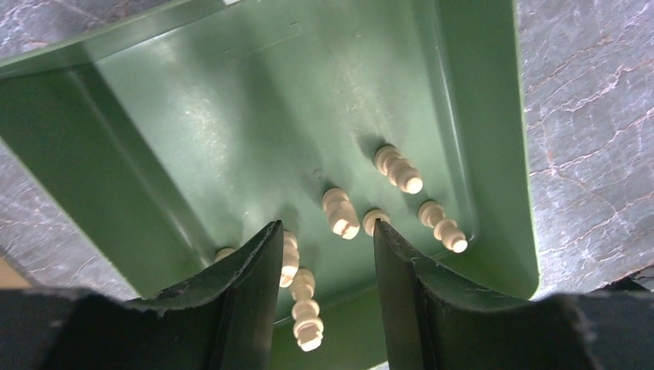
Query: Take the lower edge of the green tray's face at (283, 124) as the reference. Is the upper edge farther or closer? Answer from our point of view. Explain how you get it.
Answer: Normal (right, down, forward): [0.17, 0.39, -0.91]
Result: Closer.
